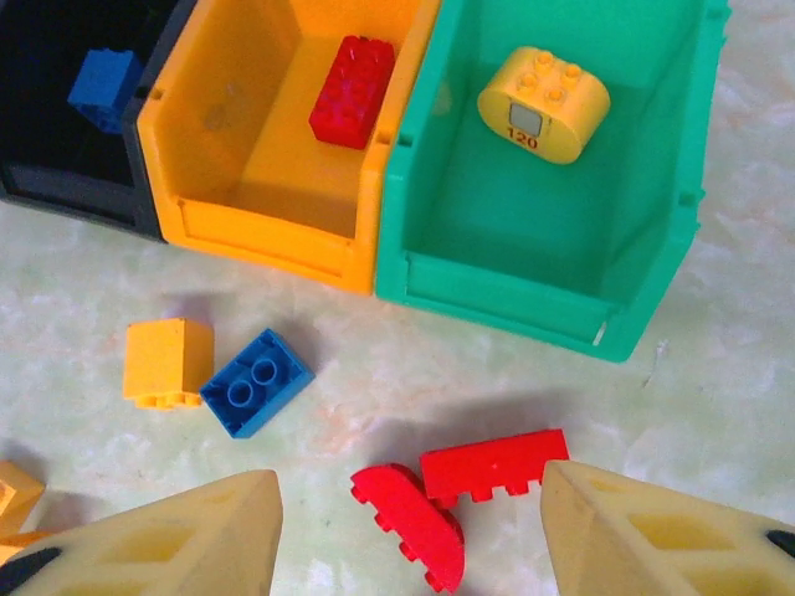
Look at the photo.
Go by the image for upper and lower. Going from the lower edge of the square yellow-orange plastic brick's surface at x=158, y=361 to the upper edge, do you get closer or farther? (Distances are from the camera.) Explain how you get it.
Normal (right, down, forward): (-0.13, -0.28, -0.95)
Result: farther
